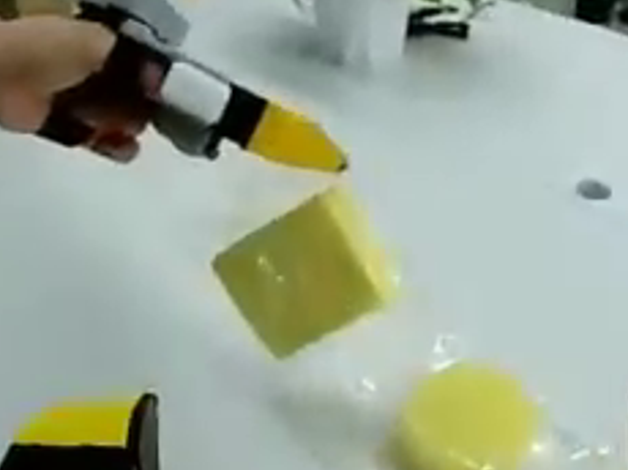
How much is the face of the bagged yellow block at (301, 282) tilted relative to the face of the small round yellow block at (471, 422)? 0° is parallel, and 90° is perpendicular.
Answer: 72 deg.
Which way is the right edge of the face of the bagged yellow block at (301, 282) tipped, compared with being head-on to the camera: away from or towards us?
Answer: Towards.
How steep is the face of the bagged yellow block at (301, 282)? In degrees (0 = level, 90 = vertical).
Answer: 76 deg.
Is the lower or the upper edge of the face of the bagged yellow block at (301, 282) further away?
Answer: Lower.
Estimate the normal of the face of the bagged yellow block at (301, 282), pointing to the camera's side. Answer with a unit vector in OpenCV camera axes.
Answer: [-0.40, 0.36, -0.85]
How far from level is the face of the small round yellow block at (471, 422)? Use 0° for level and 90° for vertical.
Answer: 6 deg.
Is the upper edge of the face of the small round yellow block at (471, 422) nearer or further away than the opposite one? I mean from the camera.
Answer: Further away.
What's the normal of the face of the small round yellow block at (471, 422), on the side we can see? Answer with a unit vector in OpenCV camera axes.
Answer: [-0.16, -0.78, -0.61]
